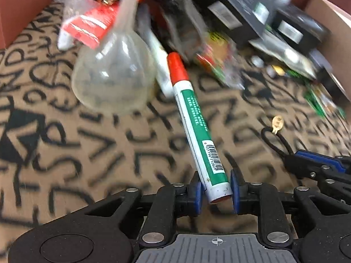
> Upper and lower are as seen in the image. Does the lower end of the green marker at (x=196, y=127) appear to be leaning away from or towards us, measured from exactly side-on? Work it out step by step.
Ends: lower (x=222, y=201); upper (x=171, y=52)
Axis, upper to lower (right, down, forward): (0.24, 0.83, -0.50)
Result: Towards us
